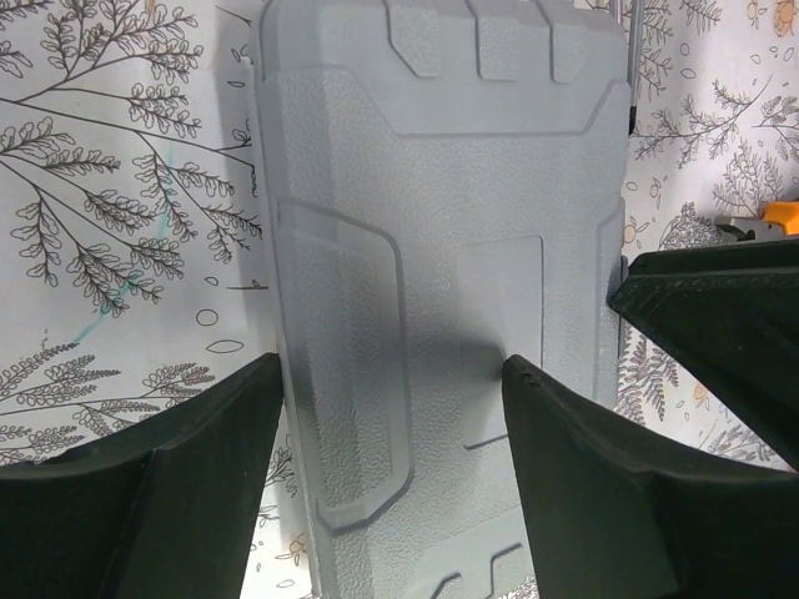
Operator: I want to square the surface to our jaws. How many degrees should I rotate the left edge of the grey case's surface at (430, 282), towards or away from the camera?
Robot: turn it away from the camera by 26 deg
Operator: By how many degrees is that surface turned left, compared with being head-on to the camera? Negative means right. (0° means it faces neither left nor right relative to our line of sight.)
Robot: -29
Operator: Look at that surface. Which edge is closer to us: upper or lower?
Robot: the upper edge
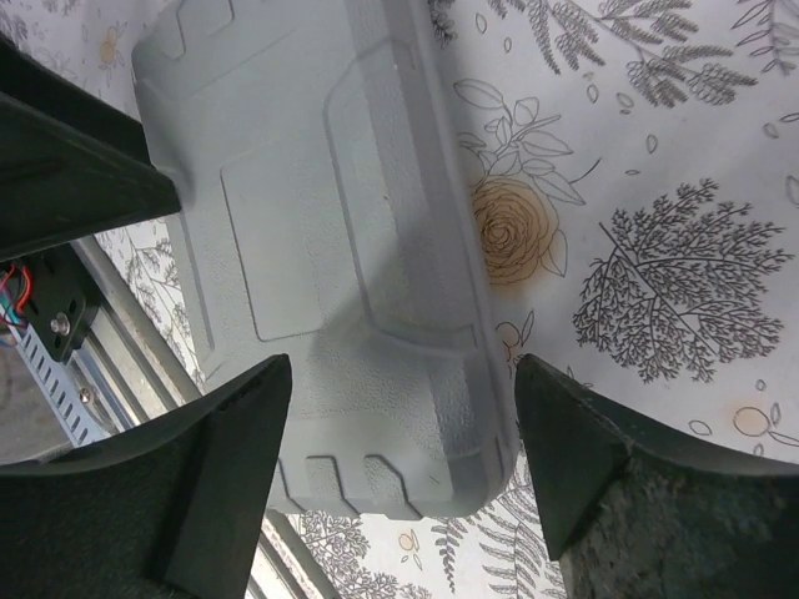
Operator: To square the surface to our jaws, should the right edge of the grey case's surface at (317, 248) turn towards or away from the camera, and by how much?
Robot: turn it away from the camera by 28 deg
